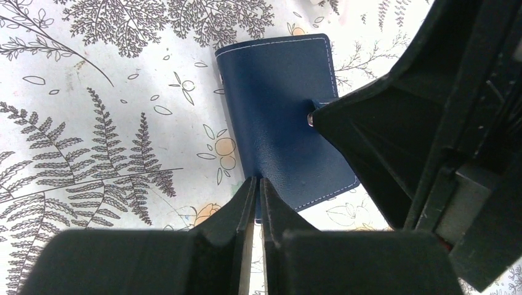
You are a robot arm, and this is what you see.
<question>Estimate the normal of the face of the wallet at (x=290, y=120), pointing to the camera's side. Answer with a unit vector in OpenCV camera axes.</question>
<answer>[0.43, 0.03, -0.90]</answer>
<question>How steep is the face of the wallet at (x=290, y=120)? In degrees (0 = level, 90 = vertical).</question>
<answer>6°</answer>
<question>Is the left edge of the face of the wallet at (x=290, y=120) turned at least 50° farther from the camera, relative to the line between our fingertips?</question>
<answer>no</answer>
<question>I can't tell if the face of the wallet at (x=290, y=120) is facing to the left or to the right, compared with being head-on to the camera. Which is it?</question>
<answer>right</answer>
